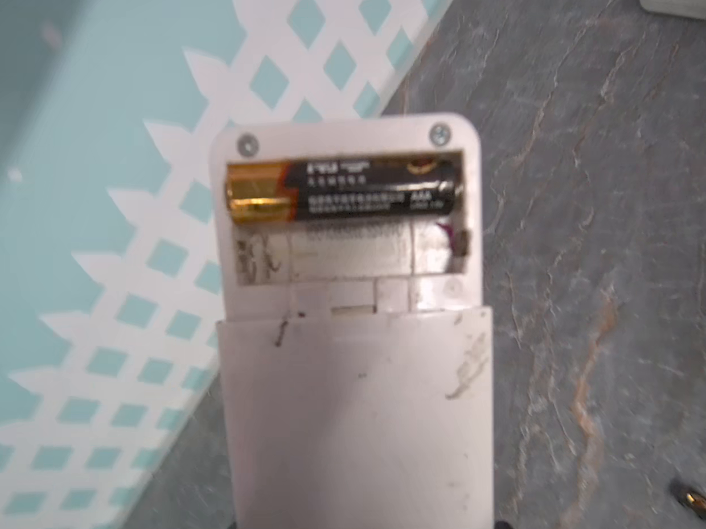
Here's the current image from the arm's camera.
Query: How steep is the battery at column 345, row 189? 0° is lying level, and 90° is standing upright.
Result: 32 degrees
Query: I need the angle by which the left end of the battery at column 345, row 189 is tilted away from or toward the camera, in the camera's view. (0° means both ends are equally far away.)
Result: 1 degree away
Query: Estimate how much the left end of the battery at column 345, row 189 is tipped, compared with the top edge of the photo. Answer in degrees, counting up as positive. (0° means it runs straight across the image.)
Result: -3
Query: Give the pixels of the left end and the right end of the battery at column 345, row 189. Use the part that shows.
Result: column 226, row 196 and column 462, row 183
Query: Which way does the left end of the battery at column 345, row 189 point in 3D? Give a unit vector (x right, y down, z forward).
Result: (-1.00, 0.06, 0.00)
